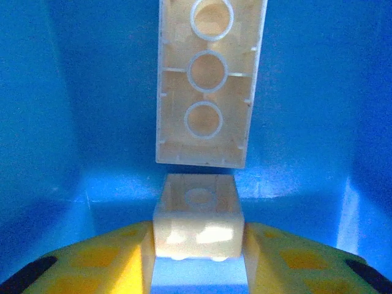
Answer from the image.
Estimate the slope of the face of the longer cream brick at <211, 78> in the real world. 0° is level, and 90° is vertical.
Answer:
2°
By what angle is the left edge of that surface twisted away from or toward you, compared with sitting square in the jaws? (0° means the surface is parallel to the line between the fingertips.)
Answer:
0°
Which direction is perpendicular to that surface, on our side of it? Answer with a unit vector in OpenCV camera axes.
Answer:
[-0.02, 0.28, -0.96]
